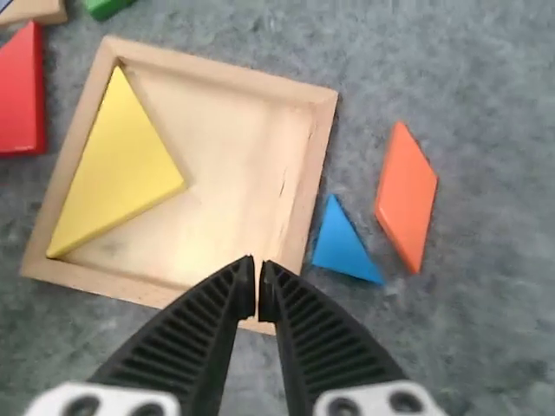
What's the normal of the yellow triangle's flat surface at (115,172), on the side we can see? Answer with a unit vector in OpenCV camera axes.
x=0.02, y=-0.19, z=-0.98
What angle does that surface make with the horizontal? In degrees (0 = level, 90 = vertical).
1°
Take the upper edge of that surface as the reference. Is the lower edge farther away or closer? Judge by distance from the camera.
closer
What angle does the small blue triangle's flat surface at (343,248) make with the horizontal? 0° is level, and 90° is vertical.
2°
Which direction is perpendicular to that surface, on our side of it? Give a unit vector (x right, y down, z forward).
x=0.00, y=-0.16, z=-0.99
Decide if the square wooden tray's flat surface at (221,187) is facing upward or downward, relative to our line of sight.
up
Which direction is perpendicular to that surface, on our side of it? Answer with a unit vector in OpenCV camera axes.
x=0.03, y=-0.18, z=-0.98
